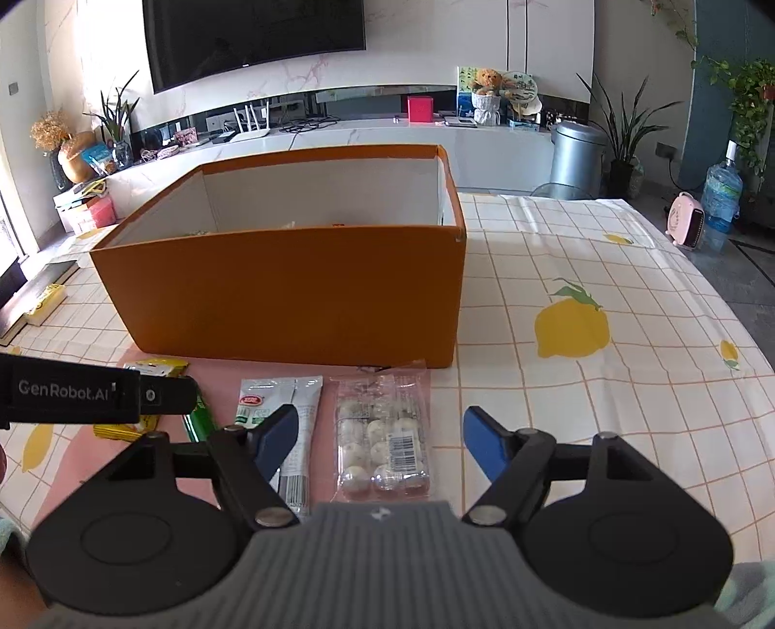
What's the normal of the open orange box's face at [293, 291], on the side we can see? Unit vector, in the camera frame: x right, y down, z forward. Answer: [-0.07, 0.66, -0.75]
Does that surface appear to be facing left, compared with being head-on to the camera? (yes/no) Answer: Yes.
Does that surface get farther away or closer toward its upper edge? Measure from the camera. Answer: Closer.
